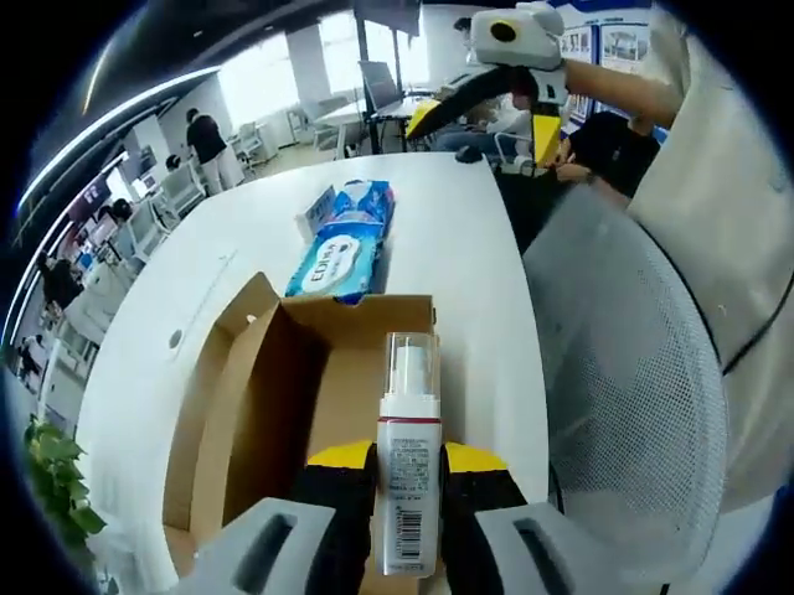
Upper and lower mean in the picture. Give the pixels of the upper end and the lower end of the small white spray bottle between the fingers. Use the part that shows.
column 411, row 333 and column 408, row 576

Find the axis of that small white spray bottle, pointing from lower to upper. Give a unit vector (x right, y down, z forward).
x=0.04, y=-0.82, z=0.57

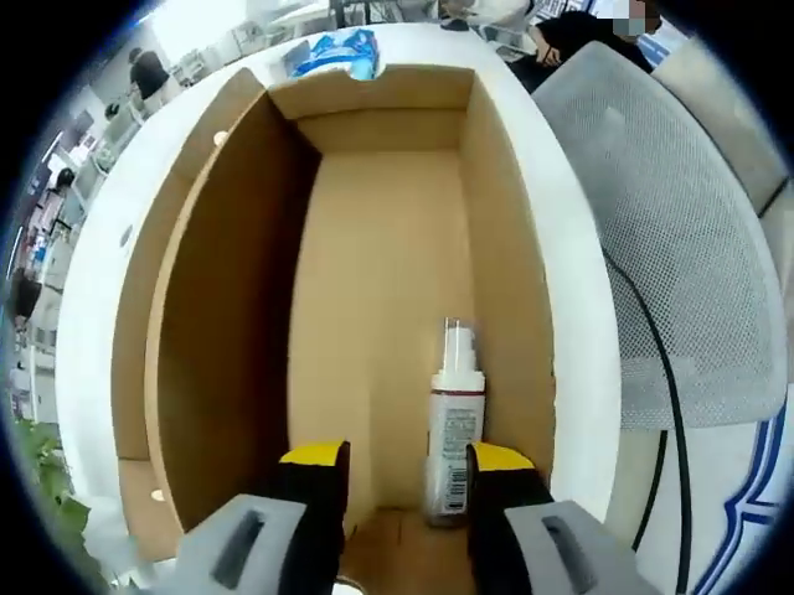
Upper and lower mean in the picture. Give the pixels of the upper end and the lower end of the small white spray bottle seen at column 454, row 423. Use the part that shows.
column 464, row 319 and column 437, row 525

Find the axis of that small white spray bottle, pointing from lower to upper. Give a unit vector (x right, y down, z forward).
x=0.14, y=-0.94, z=0.32

